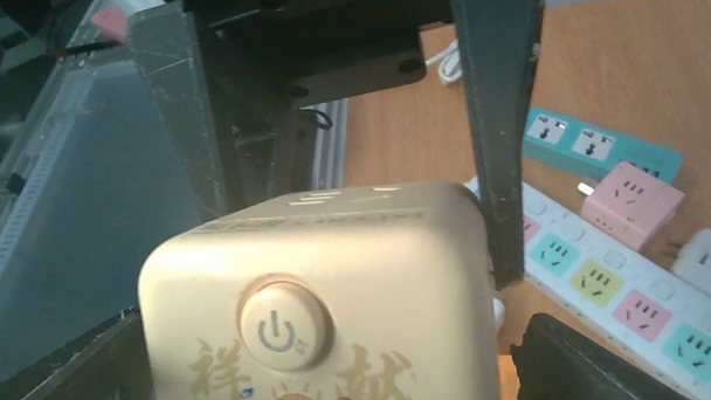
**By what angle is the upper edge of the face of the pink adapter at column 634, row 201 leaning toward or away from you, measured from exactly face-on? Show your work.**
Normal (right, down, forward): x=-0.23, y=-0.50, z=-0.84
Result: 31° away

